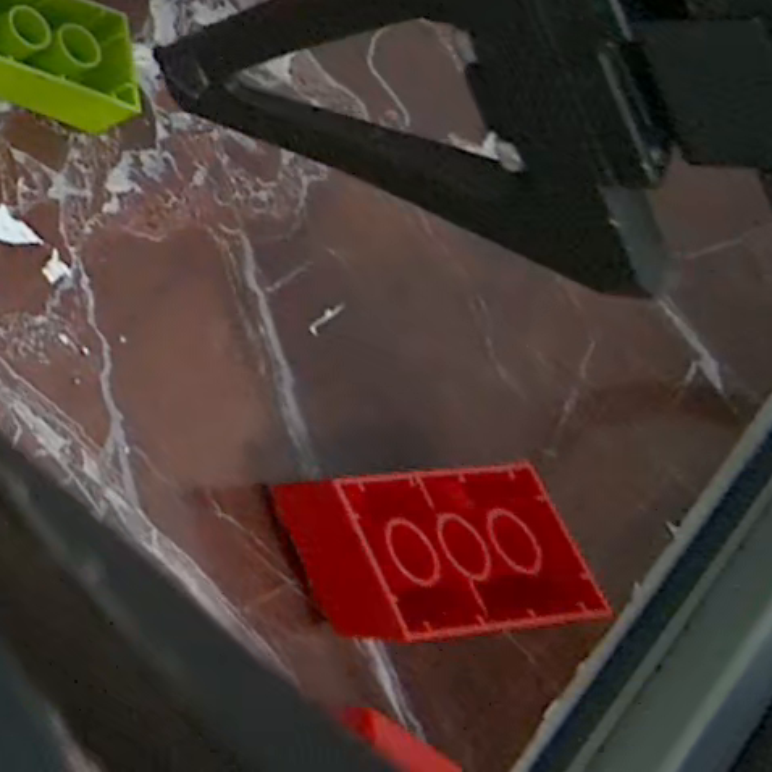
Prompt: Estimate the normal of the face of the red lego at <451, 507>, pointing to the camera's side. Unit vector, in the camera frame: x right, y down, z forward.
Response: (0.75, -0.17, -0.64)

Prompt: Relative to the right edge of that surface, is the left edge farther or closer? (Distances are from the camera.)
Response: Closer.

